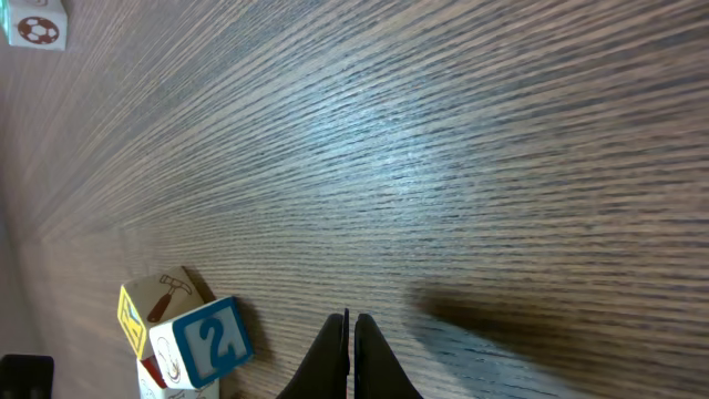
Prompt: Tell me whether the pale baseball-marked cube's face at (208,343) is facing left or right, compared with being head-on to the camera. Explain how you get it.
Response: Normal (right, down, forward): [0.68, -0.32, -0.66]
Result: right

